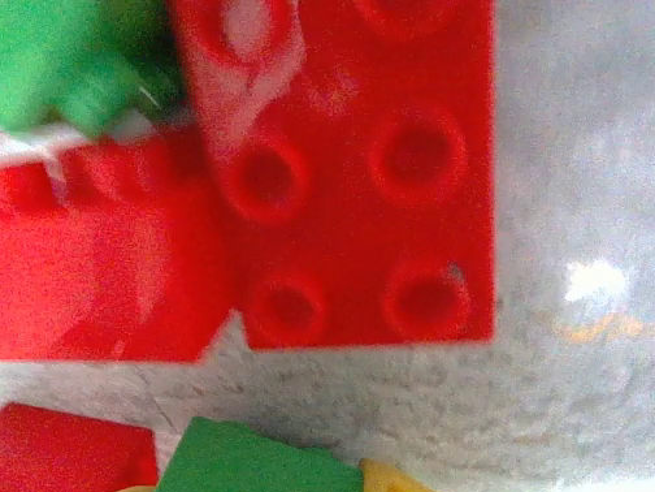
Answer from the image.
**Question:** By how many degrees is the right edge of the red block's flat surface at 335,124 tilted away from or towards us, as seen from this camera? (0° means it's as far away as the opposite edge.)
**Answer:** 3° towards us

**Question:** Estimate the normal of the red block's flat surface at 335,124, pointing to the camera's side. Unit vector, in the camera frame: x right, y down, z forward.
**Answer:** [-0.06, 0.28, -0.96]

